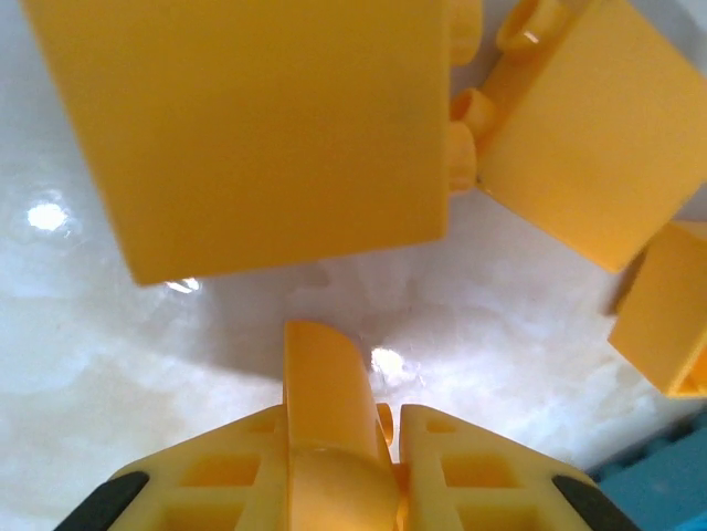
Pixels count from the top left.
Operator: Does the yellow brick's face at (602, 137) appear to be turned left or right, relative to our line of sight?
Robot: right
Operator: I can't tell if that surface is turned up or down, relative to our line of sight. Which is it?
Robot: down
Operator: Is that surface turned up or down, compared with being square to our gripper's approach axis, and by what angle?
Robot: down by 4 degrees
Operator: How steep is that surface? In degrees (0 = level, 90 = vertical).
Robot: 1 degree
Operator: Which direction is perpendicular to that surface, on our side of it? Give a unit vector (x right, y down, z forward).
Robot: [0.14, 0.49, -0.86]
